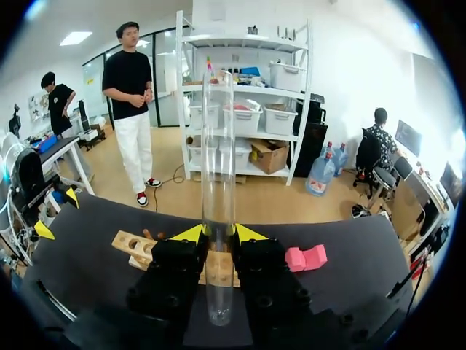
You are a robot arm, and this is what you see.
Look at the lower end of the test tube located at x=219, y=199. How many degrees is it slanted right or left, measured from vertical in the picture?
0°.
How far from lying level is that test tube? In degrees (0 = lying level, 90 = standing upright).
46°.
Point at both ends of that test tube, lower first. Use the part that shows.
x=221, y=325 and x=219, y=70
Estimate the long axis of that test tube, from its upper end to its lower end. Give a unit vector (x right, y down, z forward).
[0.02, 0.99, -0.13]
